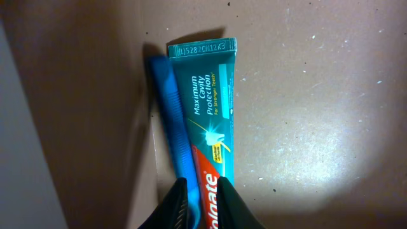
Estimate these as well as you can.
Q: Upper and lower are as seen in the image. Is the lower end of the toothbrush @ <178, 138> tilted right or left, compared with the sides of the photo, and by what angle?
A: Right by 14°
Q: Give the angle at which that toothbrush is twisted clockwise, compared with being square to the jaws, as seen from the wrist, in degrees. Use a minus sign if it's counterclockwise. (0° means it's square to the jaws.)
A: -13
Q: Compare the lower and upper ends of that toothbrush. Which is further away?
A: Lower
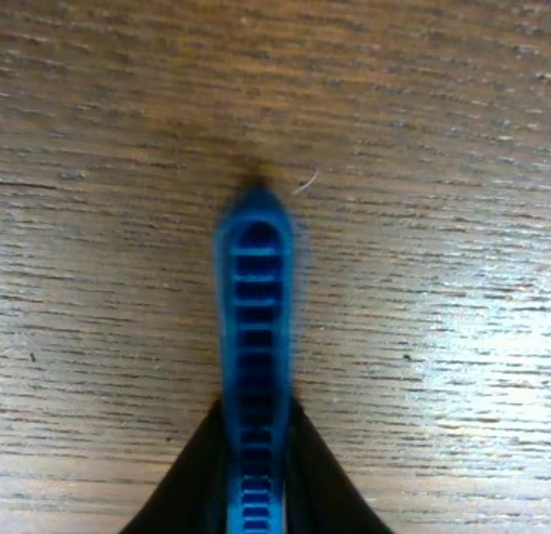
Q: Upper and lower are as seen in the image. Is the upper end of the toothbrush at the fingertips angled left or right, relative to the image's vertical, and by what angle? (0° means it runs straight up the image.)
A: Left by 1°
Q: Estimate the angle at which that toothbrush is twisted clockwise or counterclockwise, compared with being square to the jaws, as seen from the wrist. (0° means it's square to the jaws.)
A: Counterclockwise by 1°
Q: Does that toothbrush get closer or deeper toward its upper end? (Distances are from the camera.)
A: Closer
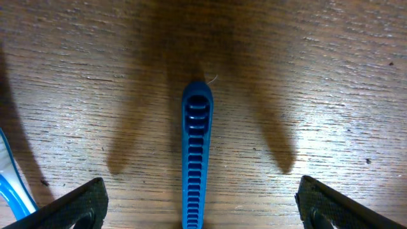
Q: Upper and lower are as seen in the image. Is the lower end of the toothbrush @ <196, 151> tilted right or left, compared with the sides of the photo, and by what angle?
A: Left by 1°
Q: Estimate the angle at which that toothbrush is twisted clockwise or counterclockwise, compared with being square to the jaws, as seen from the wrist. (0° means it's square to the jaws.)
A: Clockwise by 2°
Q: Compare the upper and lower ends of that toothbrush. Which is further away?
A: Lower
